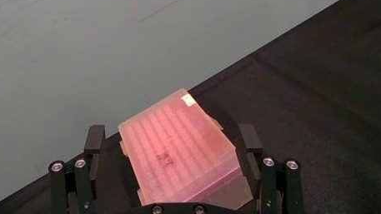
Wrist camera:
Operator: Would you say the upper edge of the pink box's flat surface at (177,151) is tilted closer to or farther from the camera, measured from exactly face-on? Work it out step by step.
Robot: Normal (right, down, forward): (-0.29, -0.75, -0.60)
Result: Farther from the camera.
